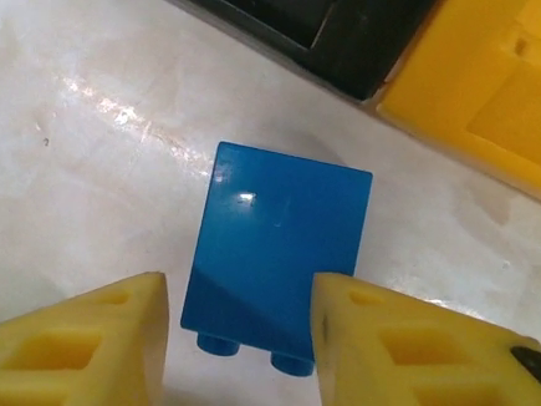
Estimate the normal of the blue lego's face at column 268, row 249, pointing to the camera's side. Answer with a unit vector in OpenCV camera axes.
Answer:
x=-0.02, y=0.02, z=-1.00
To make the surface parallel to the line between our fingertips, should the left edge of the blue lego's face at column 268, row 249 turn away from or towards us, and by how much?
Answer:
Turn it 5 degrees towards us
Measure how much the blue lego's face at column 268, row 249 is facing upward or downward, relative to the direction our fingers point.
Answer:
35 degrees up
